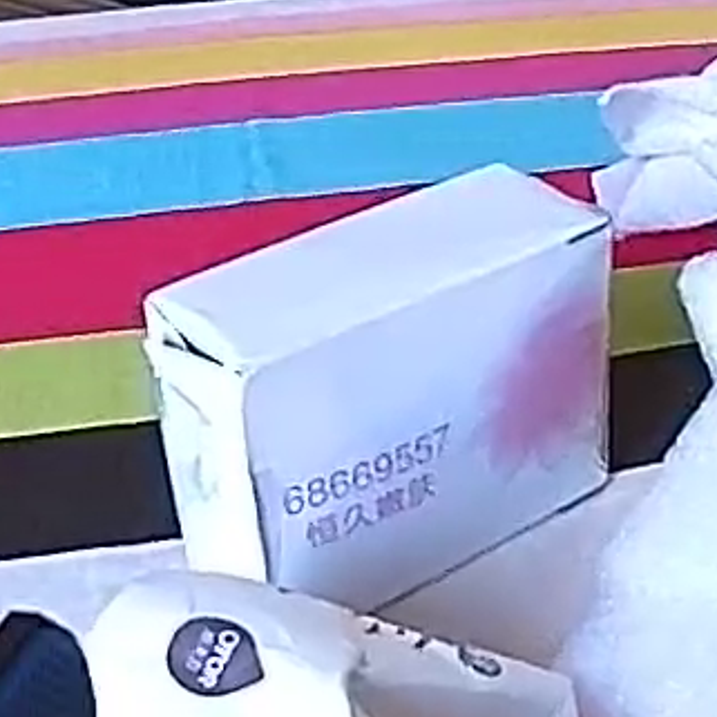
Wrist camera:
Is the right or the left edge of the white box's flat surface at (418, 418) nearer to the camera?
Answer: The left edge.
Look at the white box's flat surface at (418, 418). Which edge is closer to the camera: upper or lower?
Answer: The upper edge.
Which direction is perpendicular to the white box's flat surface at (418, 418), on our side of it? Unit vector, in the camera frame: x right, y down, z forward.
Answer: (0.57, 0.36, -0.74)
